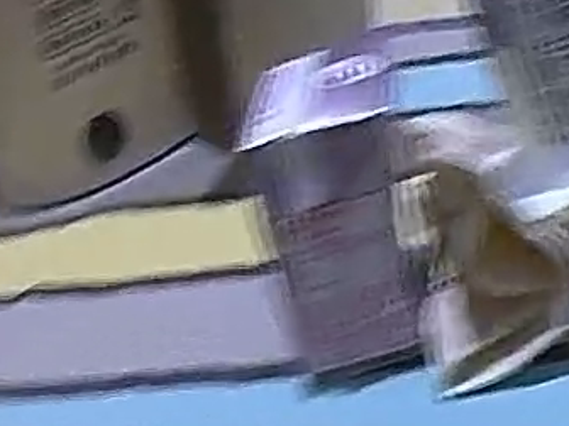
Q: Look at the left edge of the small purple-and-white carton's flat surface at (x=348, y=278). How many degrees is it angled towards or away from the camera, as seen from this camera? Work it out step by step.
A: Normal (right, down, forward): x=-0.08, y=0.47, z=-0.88
Result: Away from the camera by 1°.
